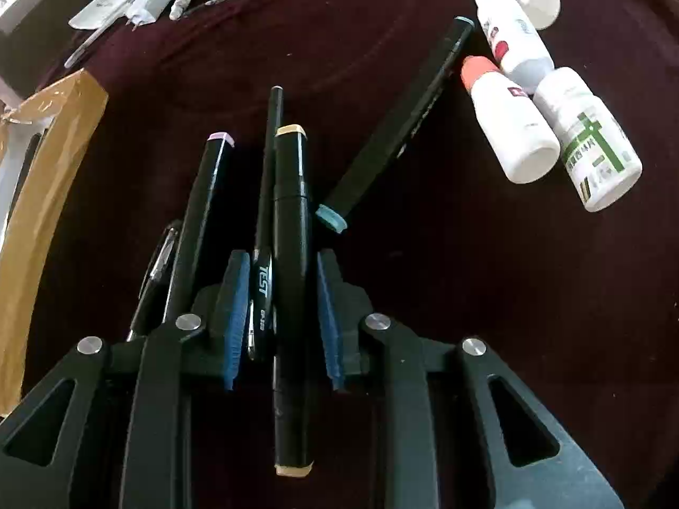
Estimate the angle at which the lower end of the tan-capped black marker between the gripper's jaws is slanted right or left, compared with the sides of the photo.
0 deg
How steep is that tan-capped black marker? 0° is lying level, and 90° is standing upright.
7 deg
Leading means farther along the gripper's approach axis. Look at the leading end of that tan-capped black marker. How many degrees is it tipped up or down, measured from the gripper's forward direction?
Up by 38 deg
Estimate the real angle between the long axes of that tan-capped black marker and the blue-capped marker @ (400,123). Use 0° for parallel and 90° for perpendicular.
45 deg
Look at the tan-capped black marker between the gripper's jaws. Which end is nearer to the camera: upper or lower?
Lower
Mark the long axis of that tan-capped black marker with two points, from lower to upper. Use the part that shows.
(290,476) and (289,124)
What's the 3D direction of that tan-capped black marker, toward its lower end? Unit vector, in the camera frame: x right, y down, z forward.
[0.08, 0.91, -0.40]
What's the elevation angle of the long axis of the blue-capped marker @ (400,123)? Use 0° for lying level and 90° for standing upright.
0 deg
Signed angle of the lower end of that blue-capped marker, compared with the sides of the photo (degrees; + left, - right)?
35
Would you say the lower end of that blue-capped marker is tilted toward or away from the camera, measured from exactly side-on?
Toward
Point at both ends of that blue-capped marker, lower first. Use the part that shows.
(323,225) and (469,19)
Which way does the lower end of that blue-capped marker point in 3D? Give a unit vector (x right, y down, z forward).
[-0.61, 0.78, -0.10]
